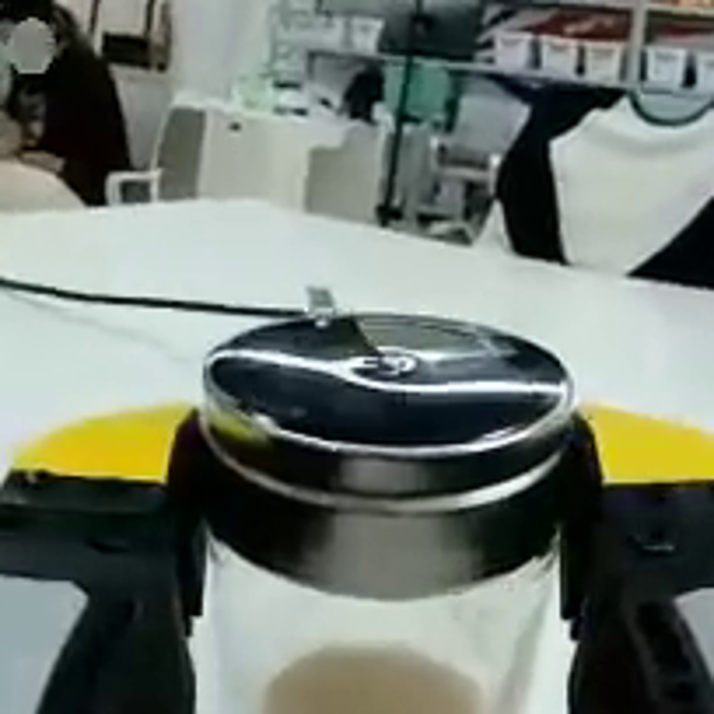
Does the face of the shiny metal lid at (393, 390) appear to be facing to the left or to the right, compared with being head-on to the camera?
to the right
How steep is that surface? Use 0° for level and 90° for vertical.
8 degrees
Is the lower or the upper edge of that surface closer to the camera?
the lower edge
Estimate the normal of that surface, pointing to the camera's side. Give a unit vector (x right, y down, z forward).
x=0.07, y=-0.88, z=-0.47
